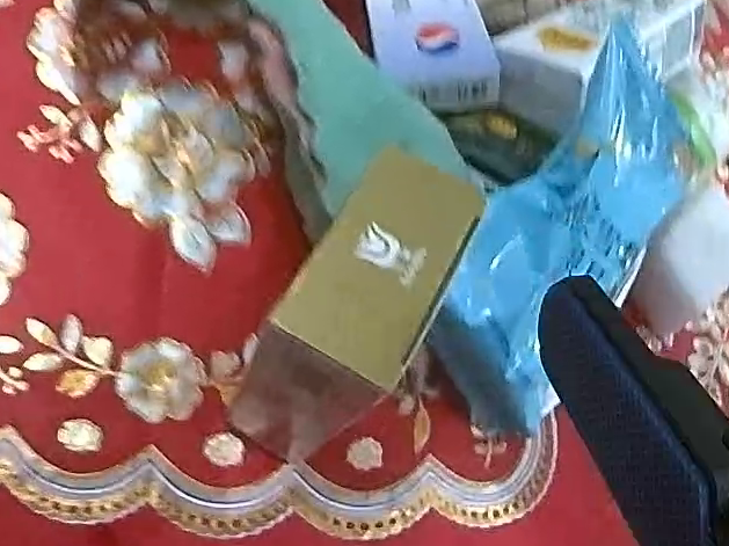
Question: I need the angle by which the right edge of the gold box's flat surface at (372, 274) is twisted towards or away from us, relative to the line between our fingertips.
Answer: 5 deg away

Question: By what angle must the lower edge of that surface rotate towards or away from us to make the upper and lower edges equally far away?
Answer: turn it 22 deg away from us

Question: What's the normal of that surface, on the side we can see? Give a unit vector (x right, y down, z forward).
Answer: [0.25, -0.37, -0.89]

